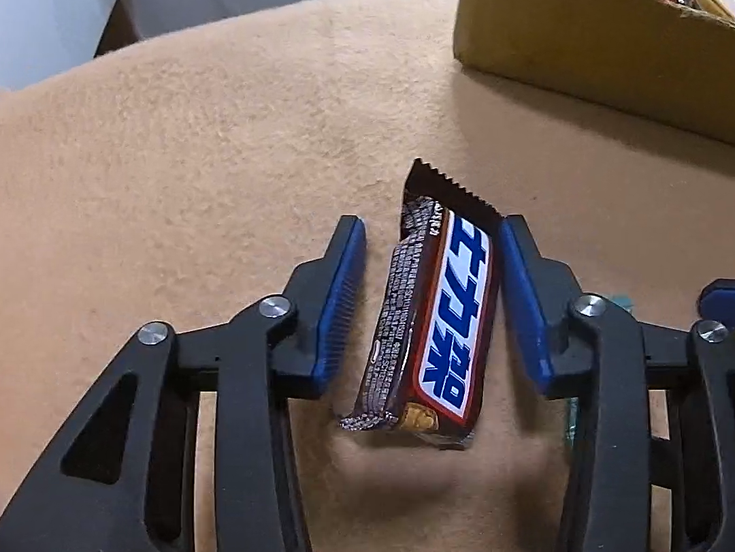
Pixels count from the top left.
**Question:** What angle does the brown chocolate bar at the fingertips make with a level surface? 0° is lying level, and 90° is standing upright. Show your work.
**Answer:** Ends: lower (415, 441); upper (456, 164)
Axis, upper to lower (right, down, forward): x=-0.22, y=0.92, z=-0.32
Up: x=-0.07, y=-0.31, z=-0.95
Result: 2°.

